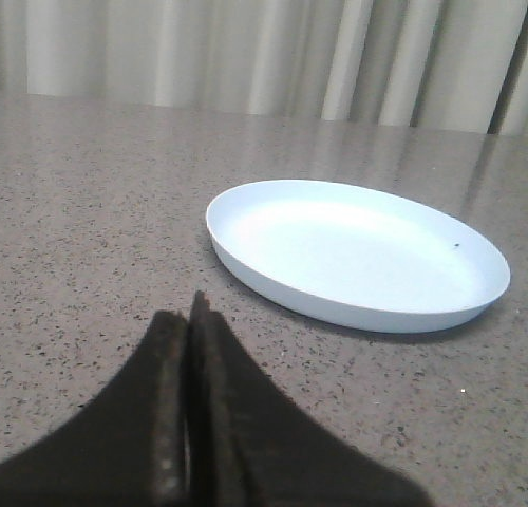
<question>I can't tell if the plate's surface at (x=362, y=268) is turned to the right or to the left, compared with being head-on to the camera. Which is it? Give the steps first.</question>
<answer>Normal (right, down, forward): (0.14, -0.88, -0.46)
Result: Right</answer>
